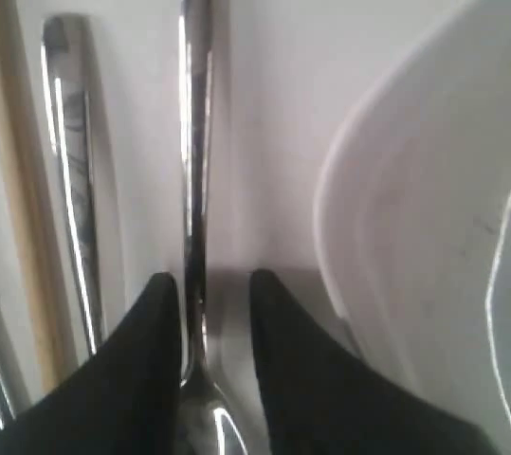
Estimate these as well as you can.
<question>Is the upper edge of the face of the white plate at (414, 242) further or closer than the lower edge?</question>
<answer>closer</answer>
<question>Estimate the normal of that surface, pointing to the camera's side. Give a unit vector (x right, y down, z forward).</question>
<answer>x=-0.05, y=0.34, z=-0.94</answer>
